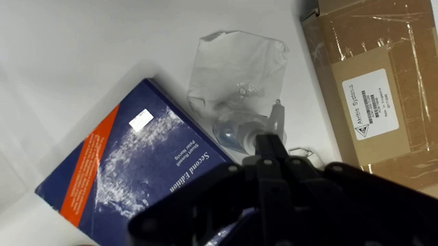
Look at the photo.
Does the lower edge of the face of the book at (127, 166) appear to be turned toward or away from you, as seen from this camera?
Away from me.
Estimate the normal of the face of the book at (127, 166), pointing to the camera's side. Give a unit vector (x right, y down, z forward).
(0.05, 0.09, -0.99)
